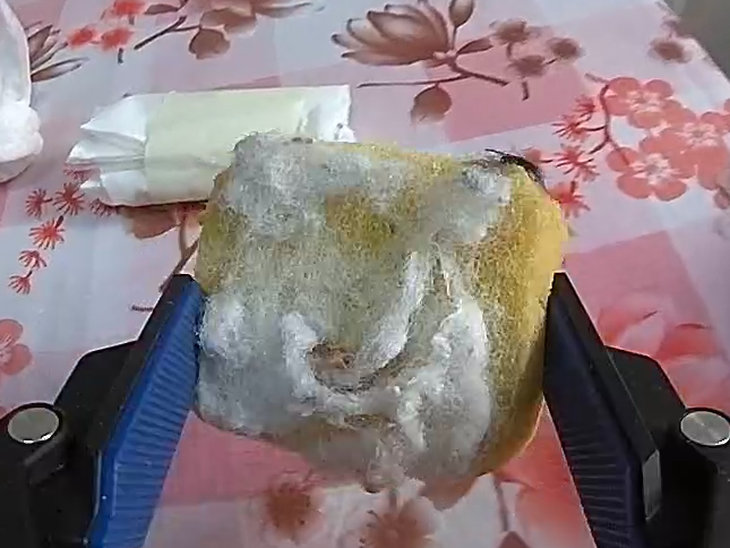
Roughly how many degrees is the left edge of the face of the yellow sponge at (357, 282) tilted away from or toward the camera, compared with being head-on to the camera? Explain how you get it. Normal (right, down, forward): [-0.25, -0.25, -0.93]
Result: 16 degrees away from the camera
